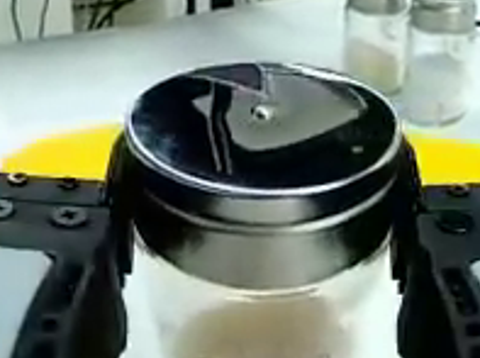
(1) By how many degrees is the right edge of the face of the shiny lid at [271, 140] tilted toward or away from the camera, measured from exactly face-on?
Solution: 3° away from the camera
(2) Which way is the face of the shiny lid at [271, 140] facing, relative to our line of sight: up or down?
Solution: up
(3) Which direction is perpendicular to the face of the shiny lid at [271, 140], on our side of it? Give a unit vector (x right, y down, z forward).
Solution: x=0.00, y=-0.72, z=-0.69
